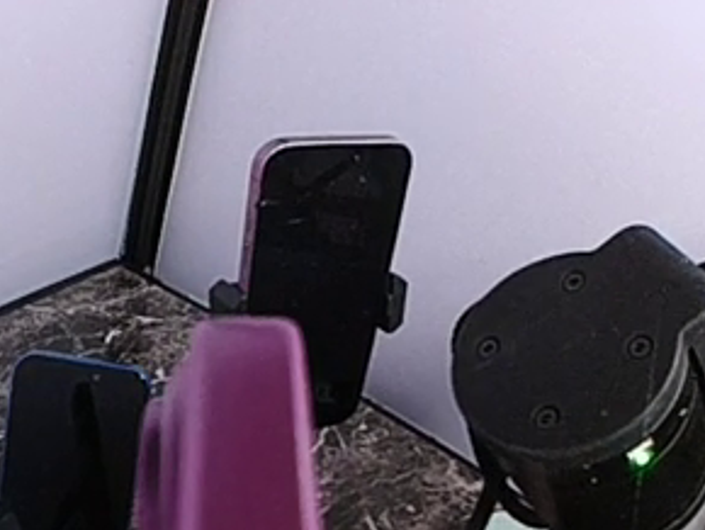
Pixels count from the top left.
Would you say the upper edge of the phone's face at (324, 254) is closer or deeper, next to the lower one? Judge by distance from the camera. Closer
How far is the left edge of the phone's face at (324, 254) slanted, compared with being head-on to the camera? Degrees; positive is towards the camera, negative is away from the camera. 32
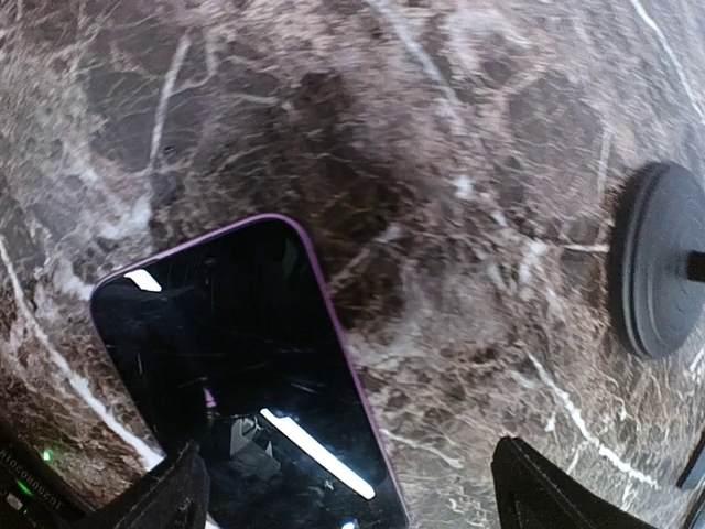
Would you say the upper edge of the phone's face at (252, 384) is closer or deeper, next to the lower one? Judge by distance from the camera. Closer
